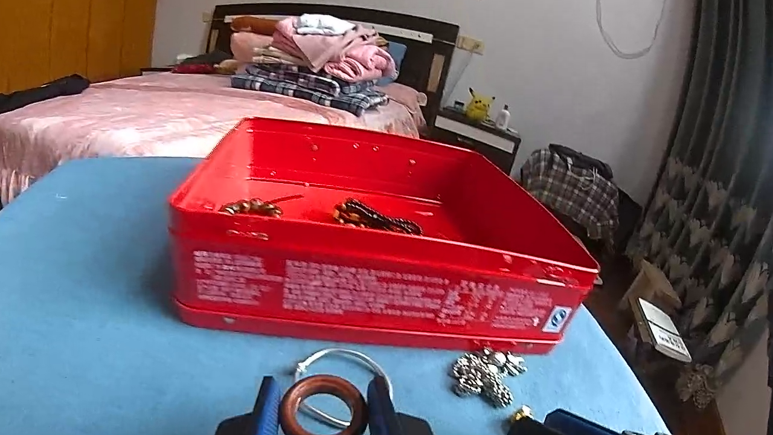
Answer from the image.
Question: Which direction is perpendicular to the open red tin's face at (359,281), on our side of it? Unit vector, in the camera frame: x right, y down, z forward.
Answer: x=0.16, y=0.43, z=-0.89

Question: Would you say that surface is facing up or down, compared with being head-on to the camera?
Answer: down

